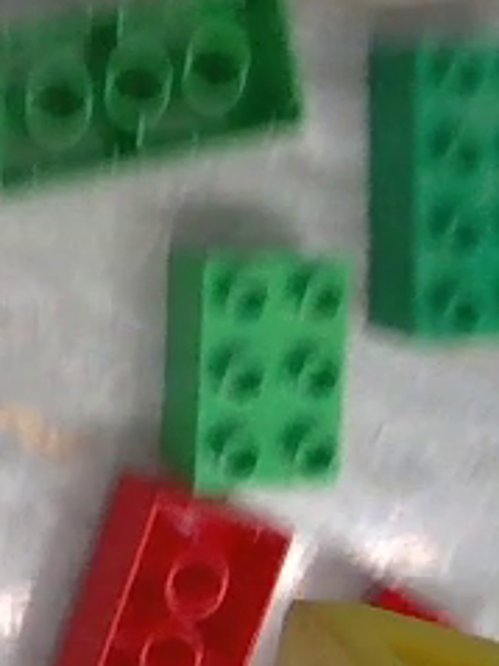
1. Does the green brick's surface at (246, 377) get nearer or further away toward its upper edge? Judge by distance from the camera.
nearer
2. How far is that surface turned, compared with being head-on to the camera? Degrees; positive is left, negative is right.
-22
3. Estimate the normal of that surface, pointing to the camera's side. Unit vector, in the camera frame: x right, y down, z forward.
x=0.37, y=0.14, z=-0.92
